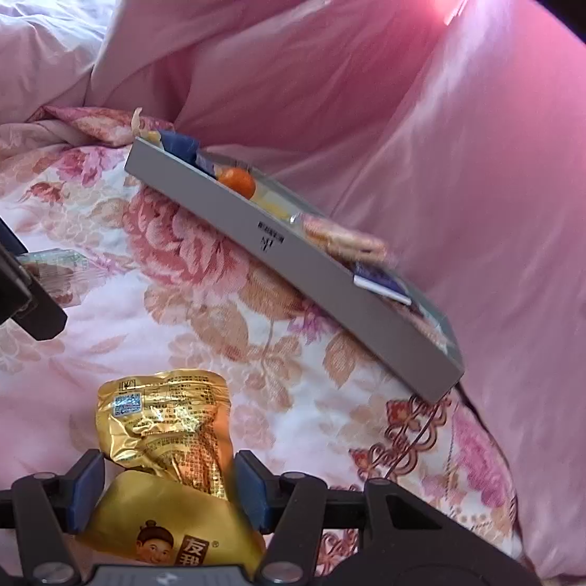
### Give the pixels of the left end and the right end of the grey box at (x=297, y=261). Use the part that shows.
(x=127, y=153) and (x=449, y=392)

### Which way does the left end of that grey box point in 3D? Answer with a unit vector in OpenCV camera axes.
[-0.79, -0.60, 0.13]

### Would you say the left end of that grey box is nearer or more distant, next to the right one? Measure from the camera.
more distant

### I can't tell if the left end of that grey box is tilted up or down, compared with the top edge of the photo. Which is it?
up

